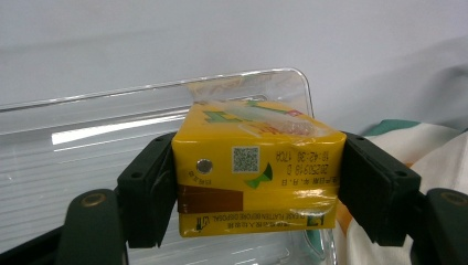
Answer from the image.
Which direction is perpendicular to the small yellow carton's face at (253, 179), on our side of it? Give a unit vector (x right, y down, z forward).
[0.05, 0.24, -0.97]
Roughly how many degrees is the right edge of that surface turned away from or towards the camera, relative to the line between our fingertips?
Away by 3 deg
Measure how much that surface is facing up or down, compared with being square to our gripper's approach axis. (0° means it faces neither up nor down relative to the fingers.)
Up by 3 deg
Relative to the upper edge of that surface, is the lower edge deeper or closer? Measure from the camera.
Deeper
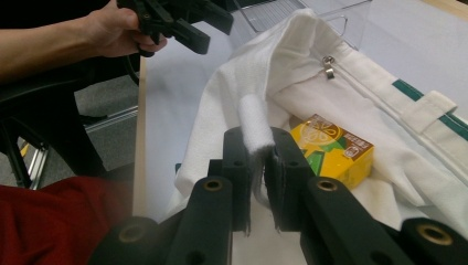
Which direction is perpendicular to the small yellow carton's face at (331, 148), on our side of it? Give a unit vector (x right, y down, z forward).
[-0.20, -0.67, -0.72]
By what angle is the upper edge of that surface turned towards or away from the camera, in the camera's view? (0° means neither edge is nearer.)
Away by 39 deg
